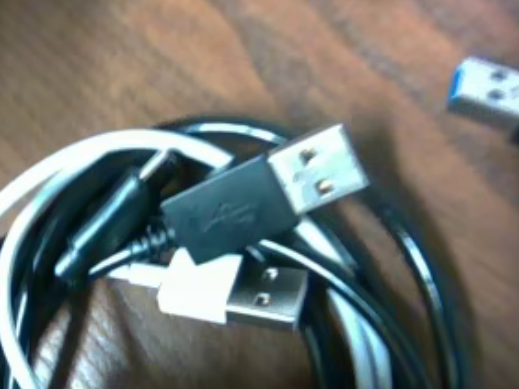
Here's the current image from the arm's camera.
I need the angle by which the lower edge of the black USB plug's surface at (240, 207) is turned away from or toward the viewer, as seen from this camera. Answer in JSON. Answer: {"direction": "away", "degrees": 13}
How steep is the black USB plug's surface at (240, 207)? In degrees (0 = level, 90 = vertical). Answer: 27°
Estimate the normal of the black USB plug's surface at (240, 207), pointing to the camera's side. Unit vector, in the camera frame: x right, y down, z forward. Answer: (-0.05, 0.20, -0.98)
